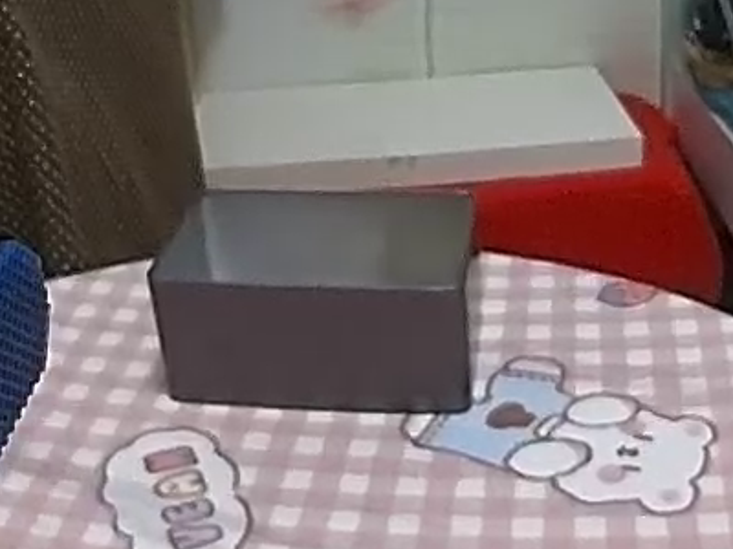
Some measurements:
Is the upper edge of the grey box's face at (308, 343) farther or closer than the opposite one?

Closer

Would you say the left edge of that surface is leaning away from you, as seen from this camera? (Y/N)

Y

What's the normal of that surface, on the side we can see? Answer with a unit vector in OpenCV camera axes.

[-0.14, 0.49, -0.86]

